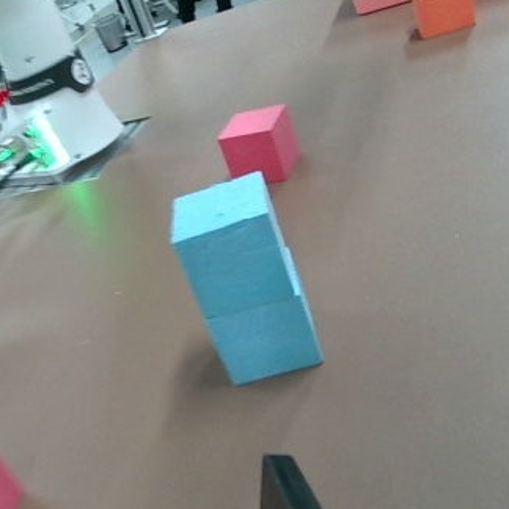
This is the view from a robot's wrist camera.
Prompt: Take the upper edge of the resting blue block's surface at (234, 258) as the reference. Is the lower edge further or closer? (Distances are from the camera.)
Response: Further.

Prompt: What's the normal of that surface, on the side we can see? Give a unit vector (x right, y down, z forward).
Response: (0.09, 0.56, -0.82)

